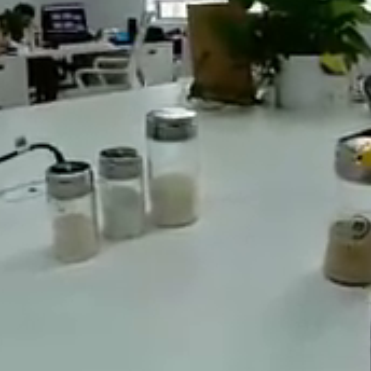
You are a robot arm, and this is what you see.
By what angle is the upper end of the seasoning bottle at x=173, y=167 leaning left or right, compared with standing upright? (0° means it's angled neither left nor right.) 1 degree left
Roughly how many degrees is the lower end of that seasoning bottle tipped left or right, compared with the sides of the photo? 2 degrees right
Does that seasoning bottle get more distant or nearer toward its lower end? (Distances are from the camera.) more distant
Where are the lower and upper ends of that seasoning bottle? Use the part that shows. x=175, y=225 and x=170, y=108
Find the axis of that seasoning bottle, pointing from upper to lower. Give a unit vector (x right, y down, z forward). (0.03, 0.94, 0.33)
